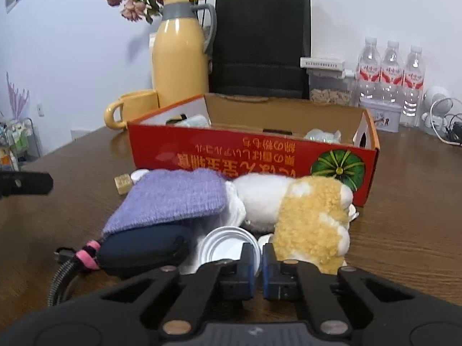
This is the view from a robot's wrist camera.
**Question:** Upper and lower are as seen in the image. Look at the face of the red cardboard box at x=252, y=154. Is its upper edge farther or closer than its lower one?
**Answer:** Closer.

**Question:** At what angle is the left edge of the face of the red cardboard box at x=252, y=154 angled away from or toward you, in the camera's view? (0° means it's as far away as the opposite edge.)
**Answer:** Away from me by 21 degrees.

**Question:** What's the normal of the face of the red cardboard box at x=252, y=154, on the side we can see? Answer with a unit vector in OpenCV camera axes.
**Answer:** x=-0.40, y=0.46, z=-0.80

